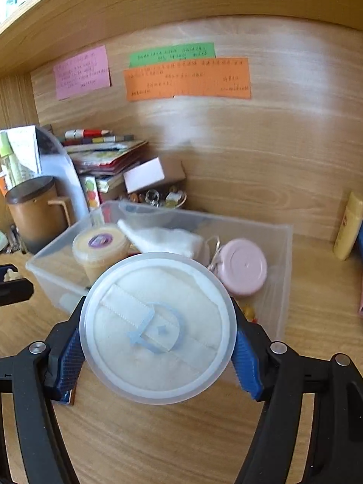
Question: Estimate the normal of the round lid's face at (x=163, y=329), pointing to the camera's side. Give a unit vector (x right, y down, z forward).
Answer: [0.07, -0.24, -0.97]

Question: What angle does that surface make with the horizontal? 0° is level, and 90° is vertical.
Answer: 41 degrees

